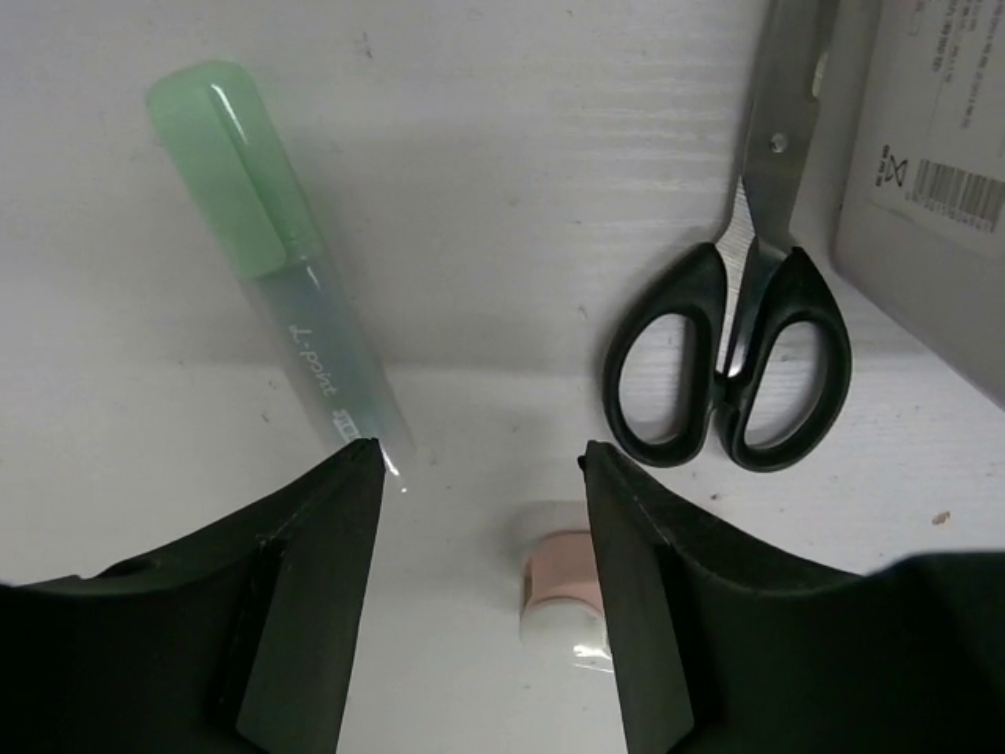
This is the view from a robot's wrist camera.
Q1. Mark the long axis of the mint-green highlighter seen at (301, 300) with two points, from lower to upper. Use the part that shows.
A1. (398, 493) and (185, 69)

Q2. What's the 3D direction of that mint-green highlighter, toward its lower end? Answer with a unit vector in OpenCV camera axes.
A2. [0.30, 0.83, 0.47]

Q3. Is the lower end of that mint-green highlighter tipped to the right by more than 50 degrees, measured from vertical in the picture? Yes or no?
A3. no

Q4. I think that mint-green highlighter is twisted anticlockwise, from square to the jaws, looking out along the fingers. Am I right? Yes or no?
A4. yes

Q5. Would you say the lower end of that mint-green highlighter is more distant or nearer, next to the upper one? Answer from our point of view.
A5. more distant

